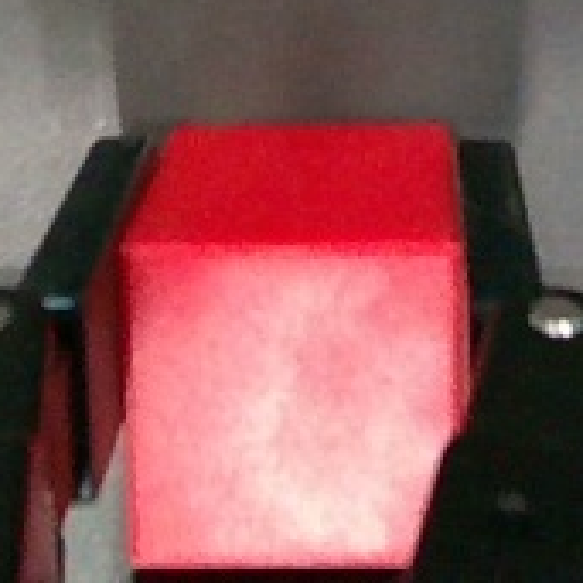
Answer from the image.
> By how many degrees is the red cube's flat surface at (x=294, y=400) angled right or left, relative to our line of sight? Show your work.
Normal (right, down, forward): (-0.08, 0.39, -0.92)
Result: left by 5 degrees
